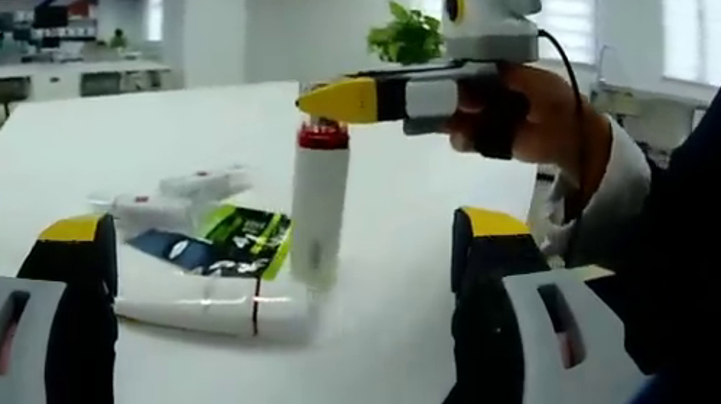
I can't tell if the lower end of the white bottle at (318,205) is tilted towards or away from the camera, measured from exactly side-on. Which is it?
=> away
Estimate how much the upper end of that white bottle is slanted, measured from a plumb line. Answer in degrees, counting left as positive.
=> -2
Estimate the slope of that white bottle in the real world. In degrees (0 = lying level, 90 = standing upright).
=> 84°
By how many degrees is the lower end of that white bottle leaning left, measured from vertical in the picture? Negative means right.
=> 6
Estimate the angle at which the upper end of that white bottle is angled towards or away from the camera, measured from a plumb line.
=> away by 6°
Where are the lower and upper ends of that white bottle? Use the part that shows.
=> (307,288) and (326,120)
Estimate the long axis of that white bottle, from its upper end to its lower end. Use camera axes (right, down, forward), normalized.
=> x=-0.11, y=0.91, z=0.39
